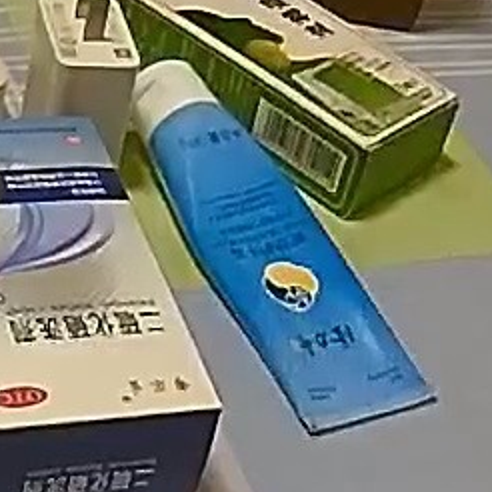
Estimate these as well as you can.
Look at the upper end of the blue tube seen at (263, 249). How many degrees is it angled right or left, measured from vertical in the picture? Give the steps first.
Ends: upper (146, 67); lower (375, 435)
Result: 32° left.
